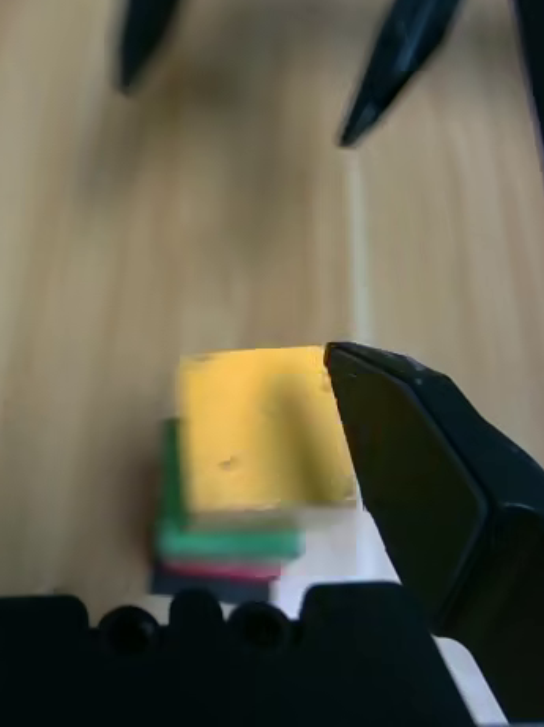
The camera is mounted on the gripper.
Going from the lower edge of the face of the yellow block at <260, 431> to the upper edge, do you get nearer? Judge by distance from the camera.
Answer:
No.
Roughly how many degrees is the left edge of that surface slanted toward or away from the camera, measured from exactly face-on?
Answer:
7 deg toward the camera.
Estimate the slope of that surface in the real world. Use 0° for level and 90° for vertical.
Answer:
5 deg.
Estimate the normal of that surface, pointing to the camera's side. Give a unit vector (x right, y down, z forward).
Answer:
[0.12, -0.44, -0.89]
